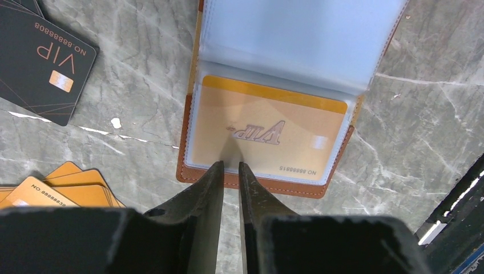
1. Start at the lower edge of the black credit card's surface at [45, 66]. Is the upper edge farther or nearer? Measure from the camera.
Nearer.
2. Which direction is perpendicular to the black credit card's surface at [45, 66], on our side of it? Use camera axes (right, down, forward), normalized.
[0.06, 0.45, -0.89]
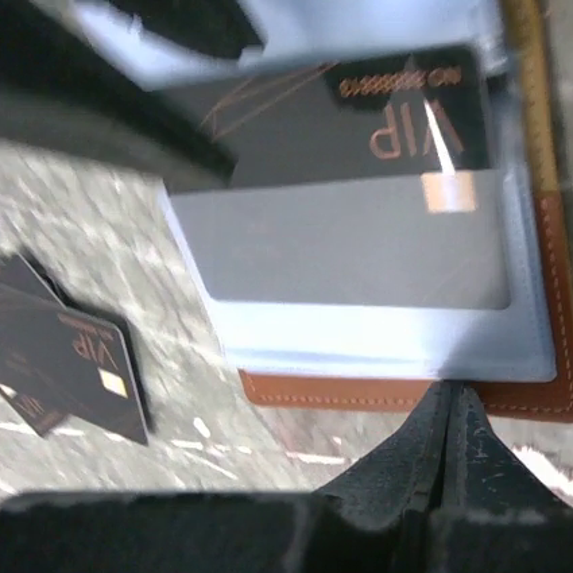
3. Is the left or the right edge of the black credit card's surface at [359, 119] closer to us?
Right.
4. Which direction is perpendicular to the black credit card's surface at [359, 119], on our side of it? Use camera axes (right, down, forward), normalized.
[-0.54, 0.40, -0.74]
